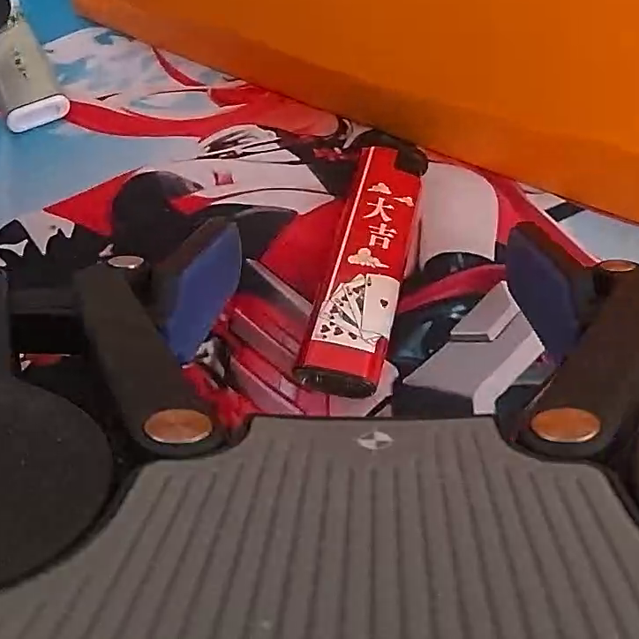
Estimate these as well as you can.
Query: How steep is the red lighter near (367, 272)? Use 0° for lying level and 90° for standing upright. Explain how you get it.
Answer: Ends: upper (397, 147); lower (336, 396)
Axis, lower to upper (right, down, forward): (0.24, -0.82, 0.53)
Up: (0.05, -0.55, -0.84)
Result: 1 degree
